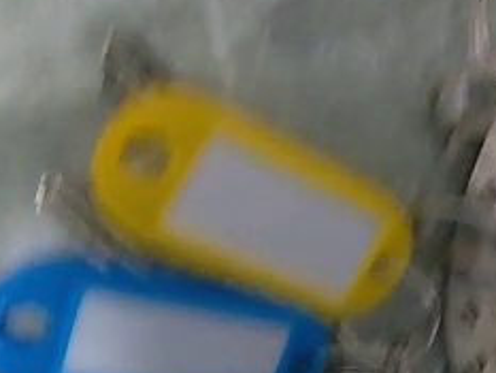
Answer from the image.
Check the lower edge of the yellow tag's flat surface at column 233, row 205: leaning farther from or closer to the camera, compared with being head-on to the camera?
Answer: farther
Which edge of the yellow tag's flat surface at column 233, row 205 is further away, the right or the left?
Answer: right
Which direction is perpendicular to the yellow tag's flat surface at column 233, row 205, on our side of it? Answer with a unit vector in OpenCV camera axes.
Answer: x=0.25, y=0.28, z=-0.93
